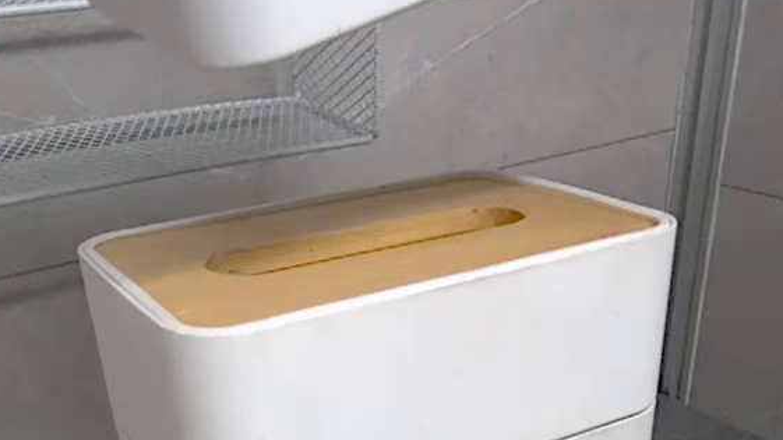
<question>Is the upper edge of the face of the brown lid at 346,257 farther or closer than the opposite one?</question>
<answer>Farther.</answer>
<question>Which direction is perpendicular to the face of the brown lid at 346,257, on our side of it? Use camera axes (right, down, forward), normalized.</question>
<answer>[-0.05, -0.97, -0.24]</answer>
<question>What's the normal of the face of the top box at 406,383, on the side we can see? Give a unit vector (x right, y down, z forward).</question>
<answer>[0.50, 0.20, -0.84]</answer>
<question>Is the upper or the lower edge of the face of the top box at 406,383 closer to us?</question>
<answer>Upper.</answer>
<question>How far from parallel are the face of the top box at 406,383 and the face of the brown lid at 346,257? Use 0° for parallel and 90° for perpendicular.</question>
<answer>89°.</answer>
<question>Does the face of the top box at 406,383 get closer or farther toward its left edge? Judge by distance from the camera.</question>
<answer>Closer.</answer>
